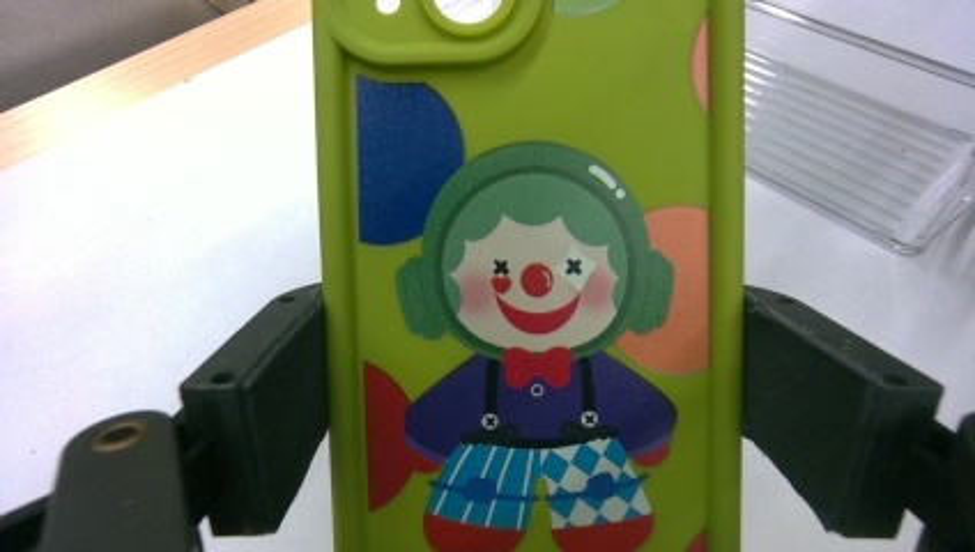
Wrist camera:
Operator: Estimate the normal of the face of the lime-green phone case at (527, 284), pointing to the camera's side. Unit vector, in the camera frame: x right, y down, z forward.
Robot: [0.01, 0.07, -1.00]
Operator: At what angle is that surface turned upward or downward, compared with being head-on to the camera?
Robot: 5° downward
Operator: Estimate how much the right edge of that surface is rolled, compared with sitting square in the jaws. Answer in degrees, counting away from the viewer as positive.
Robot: 1
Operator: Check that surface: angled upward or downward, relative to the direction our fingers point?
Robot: upward
